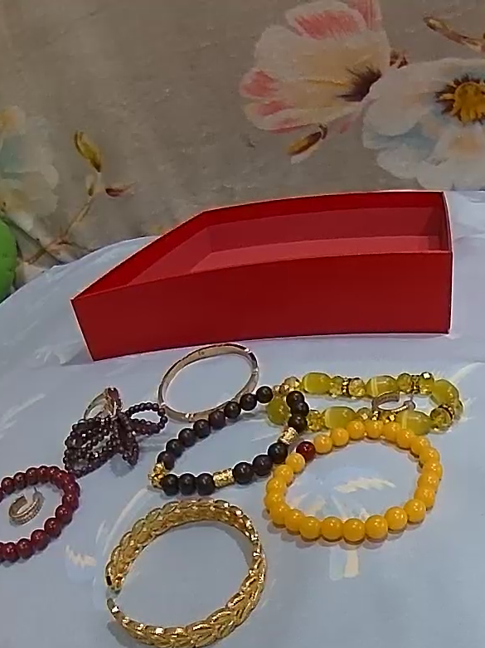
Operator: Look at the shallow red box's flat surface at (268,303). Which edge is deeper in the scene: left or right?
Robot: Left
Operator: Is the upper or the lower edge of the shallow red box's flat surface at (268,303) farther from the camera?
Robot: Lower
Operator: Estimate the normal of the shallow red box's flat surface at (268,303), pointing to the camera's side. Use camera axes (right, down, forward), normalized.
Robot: (-0.31, 0.37, -0.88)
